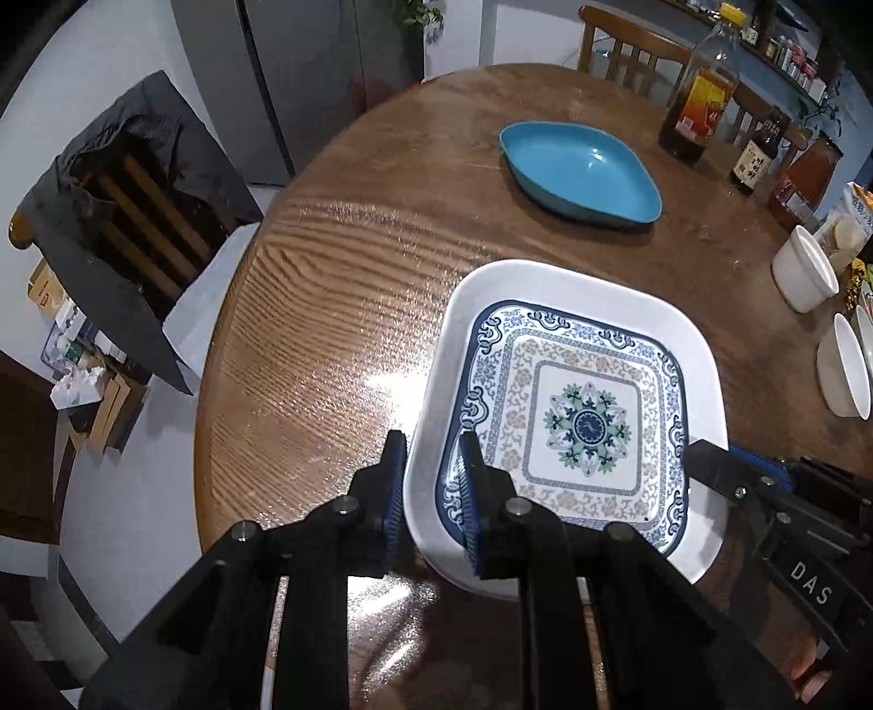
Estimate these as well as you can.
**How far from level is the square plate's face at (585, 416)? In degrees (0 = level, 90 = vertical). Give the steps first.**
Normal (right, down, forward): x=0.02, y=-0.46, z=-0.89
Up: x=-0.01, y=-0.40, z=-0.91
Result: 4°.

